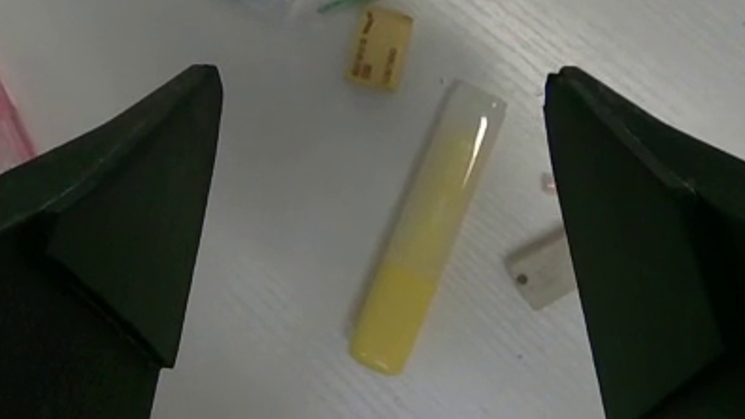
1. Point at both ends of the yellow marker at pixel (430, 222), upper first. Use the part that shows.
(482, 90) and (372, 368)
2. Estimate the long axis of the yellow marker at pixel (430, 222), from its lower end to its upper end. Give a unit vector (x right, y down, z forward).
x=0.39, y=-0.91, z=-0.12
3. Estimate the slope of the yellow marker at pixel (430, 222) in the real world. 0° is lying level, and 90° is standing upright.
7 deg.
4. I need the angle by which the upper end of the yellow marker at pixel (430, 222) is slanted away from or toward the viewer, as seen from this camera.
6 deg toward.
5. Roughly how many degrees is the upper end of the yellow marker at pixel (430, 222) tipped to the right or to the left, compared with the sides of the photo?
22 deg right.
